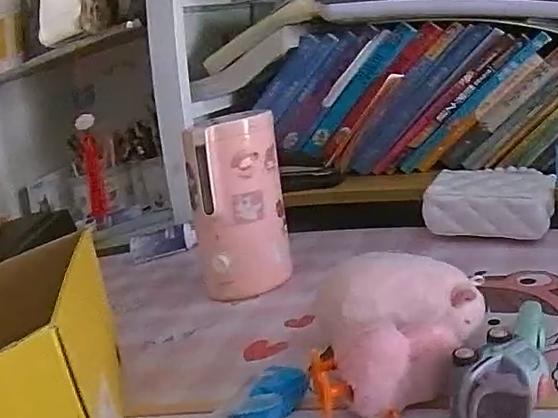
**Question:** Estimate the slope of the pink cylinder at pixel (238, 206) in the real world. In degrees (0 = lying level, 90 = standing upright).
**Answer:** 89°

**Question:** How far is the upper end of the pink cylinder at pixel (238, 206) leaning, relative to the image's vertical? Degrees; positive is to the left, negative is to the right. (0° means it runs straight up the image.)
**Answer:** 7

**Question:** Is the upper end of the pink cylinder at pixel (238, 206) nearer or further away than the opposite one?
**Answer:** nearer

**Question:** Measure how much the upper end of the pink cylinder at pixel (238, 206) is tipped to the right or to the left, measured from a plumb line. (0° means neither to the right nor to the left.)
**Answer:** 1° to the right

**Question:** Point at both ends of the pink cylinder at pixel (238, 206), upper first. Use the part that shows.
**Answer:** (228, 116) and (251, 297)

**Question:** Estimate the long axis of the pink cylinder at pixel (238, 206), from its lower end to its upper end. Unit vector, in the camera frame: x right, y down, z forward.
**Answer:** x=-0.14, y=-0.96, z=-0.24

